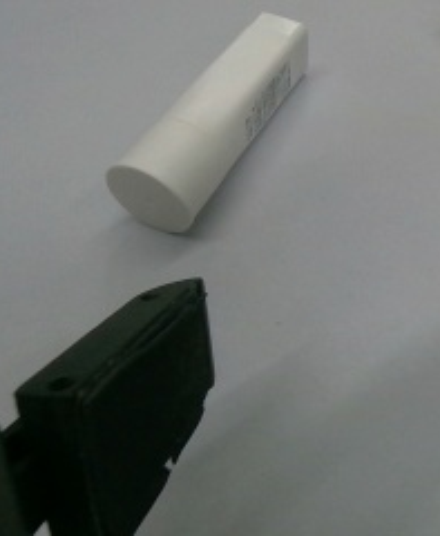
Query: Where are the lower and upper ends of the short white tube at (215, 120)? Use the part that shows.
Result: (135, 218) and (297, 21)
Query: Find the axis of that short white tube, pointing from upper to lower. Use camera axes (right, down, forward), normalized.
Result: [-0.46, 0.77, -0.45]
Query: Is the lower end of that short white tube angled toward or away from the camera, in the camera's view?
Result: Toward.
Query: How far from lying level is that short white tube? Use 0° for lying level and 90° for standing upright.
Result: 1 degree.
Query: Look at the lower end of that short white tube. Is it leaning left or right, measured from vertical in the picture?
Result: Left.
